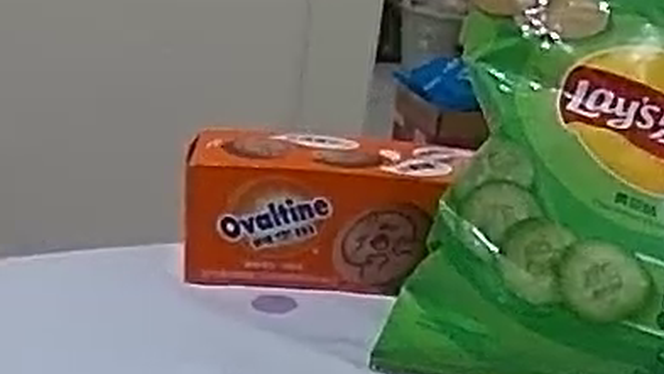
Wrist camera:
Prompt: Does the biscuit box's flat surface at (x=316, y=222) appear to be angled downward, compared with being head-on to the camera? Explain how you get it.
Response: Normal (right, down, forward): [-0.02, 0.35, -0.94]
Result: Yes.

